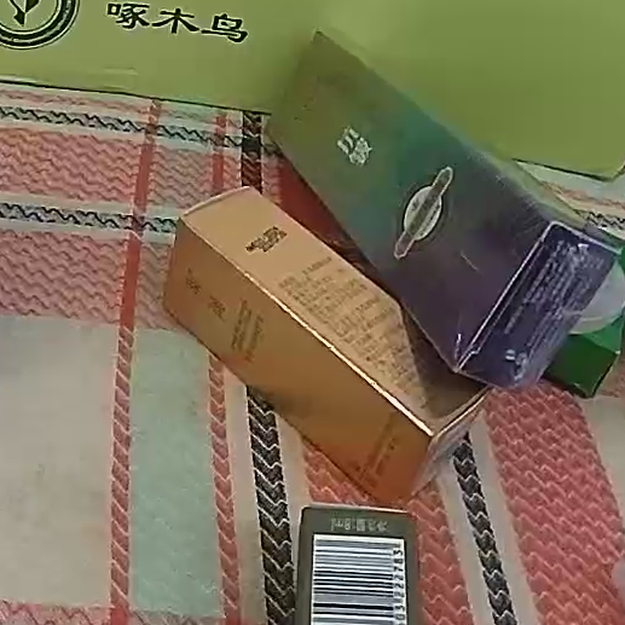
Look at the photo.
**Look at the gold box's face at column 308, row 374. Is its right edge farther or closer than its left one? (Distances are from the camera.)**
closer

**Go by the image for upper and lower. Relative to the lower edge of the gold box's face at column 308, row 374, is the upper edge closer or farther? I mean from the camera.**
closer

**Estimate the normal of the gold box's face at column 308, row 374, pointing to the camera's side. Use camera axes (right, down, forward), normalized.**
x=-0.64, y=0.36, z=-0.68

